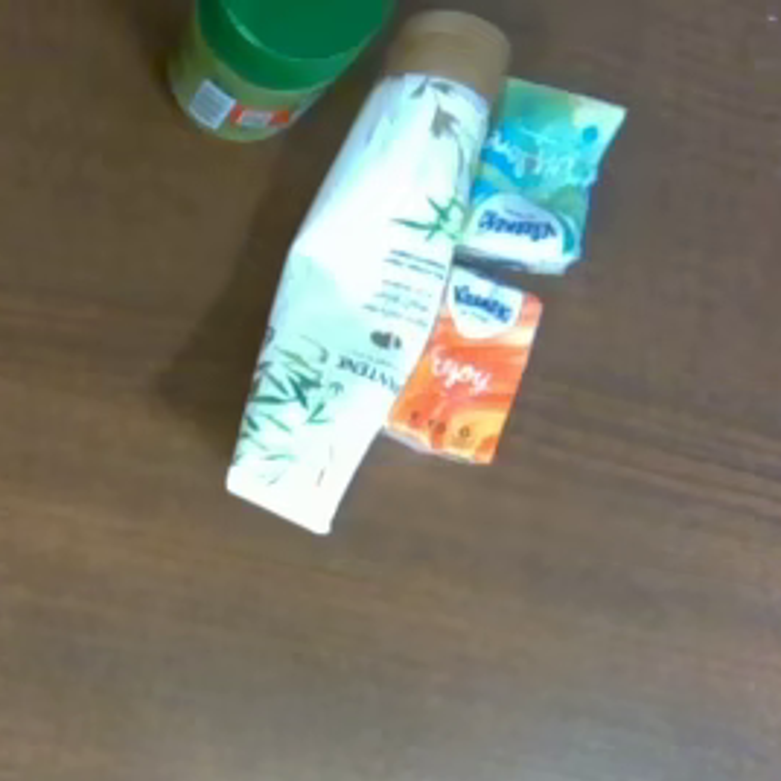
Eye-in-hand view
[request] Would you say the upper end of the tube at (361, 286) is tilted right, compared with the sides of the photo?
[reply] yes
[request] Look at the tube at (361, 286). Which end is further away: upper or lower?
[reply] upper
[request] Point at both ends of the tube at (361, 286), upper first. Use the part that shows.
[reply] (465, 14) and (273, 516)
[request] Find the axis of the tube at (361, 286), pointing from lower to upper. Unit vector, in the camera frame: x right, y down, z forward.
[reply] x=0.33, y=-0.93, z=0.15
